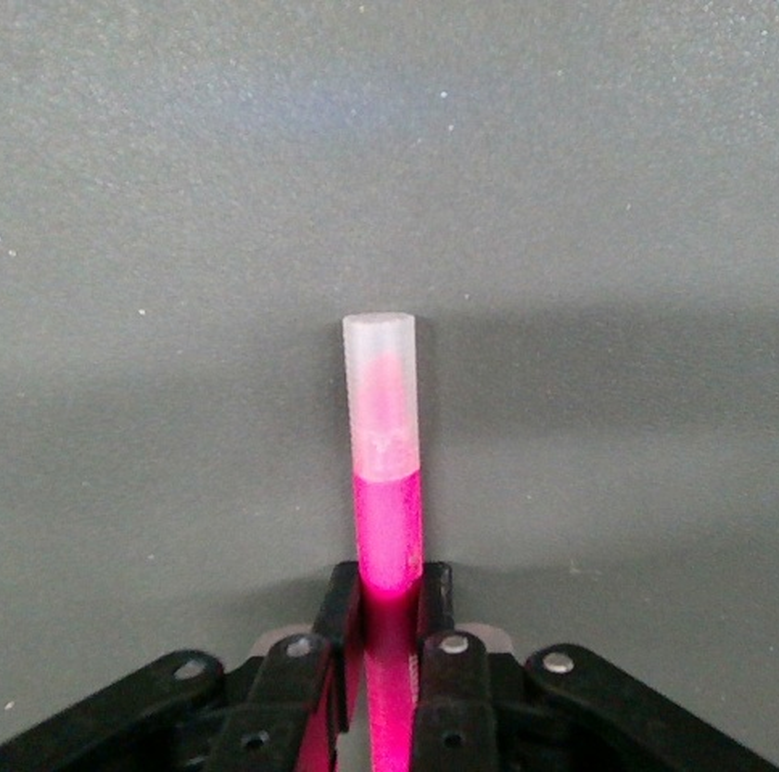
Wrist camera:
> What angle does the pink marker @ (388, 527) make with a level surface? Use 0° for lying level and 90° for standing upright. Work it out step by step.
Ends: lower (396, 771); upper (381, 313)
Axis, upper to lower (right, down, forward): x=0.03, y=0.99, z=0.13
Up: x=-0.05, y=0.25, z=-0.97
Result: 7 degrees.
